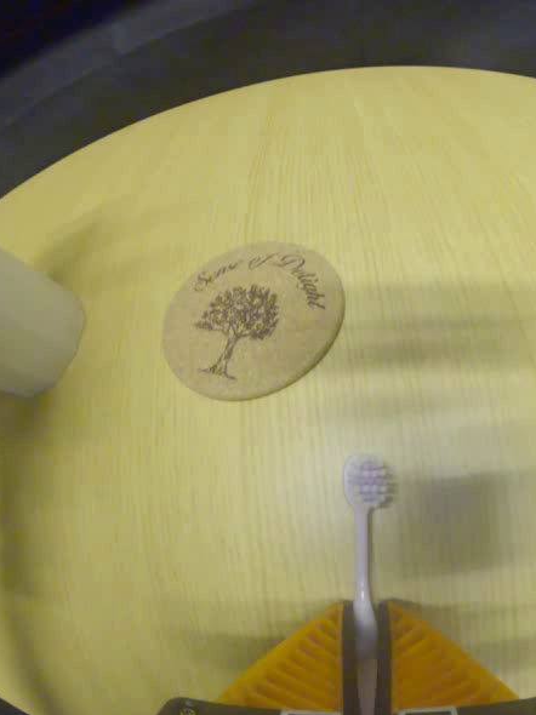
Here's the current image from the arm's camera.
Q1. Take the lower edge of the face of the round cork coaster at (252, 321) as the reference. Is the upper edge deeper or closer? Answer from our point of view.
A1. deeper

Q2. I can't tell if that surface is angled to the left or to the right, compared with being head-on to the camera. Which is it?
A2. to the left

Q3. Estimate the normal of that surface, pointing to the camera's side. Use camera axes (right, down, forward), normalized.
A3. [-0.33, -0.38, -0.86]

